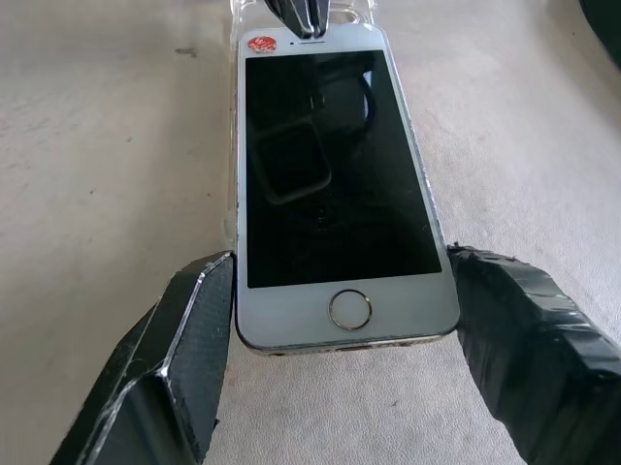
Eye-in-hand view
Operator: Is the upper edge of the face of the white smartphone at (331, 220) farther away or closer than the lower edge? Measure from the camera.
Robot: farther away
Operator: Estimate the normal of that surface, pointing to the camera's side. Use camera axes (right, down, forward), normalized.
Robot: x=-0.01, y=-0.46, z=-0.89
